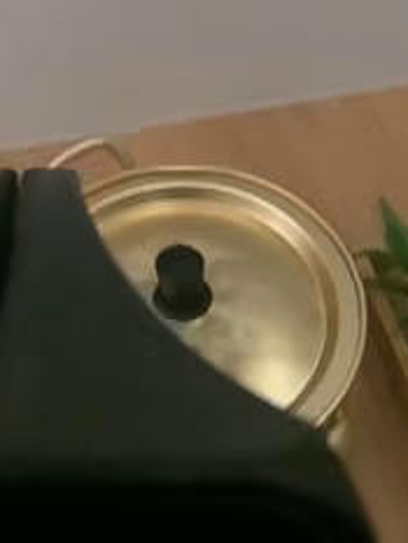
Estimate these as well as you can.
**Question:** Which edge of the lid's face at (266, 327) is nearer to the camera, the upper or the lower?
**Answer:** lower

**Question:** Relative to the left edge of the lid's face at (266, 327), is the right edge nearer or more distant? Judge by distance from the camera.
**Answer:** more distant

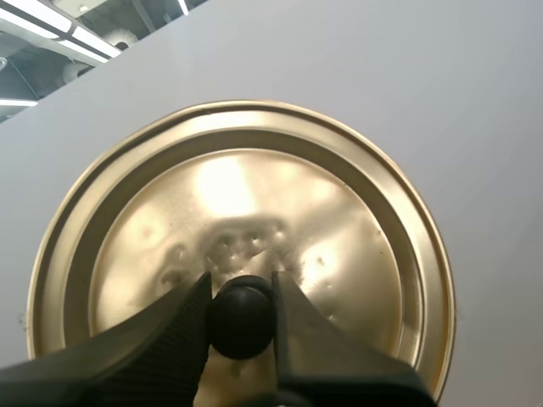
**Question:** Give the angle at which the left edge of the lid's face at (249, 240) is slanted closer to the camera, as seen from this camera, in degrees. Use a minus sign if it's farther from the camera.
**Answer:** -6

